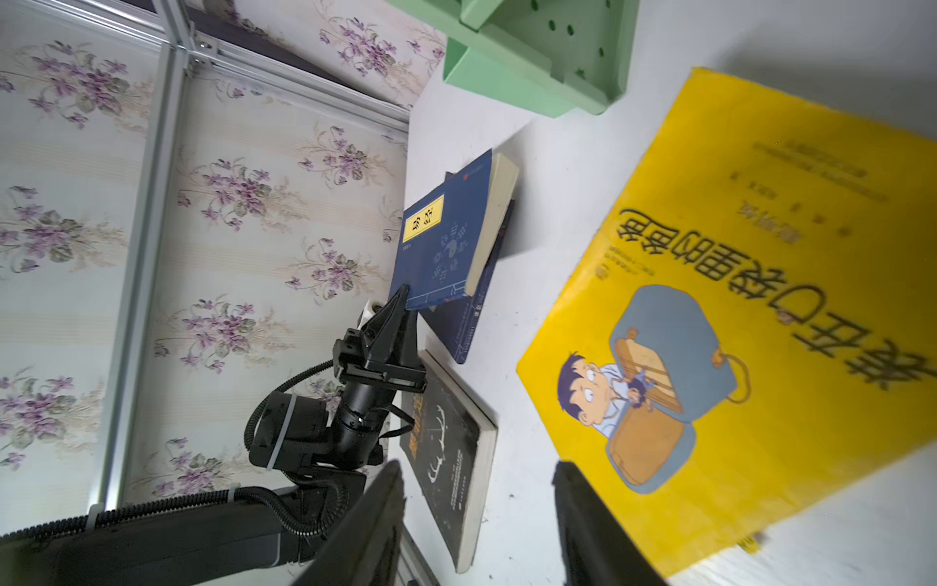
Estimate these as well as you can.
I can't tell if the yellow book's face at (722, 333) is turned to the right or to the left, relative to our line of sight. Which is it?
Left
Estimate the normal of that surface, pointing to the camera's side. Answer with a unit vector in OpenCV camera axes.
x=-0.88, y=-0.04, z=-0.48
